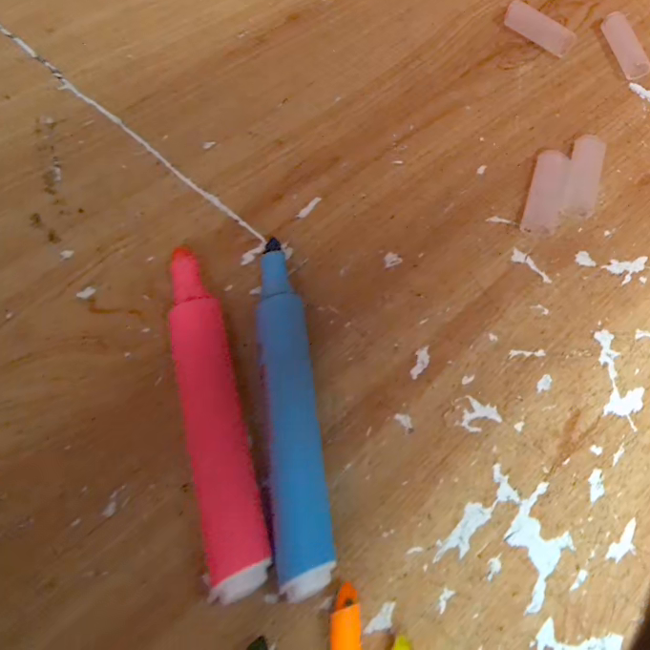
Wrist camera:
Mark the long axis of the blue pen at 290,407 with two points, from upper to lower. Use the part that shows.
271,238 and 310,597

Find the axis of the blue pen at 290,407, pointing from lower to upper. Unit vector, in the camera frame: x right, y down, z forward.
x=-0.21, y=-0.92, z=0.34

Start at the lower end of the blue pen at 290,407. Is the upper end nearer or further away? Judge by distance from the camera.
Further away.

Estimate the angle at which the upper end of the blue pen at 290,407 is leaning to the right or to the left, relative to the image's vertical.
Left by 6°.

